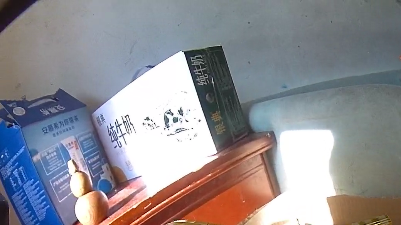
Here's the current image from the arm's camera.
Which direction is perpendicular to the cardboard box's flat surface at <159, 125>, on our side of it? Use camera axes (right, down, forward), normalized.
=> (-0.61, 0.24, -0.76)
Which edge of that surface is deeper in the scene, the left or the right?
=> left
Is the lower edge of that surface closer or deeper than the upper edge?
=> deeper
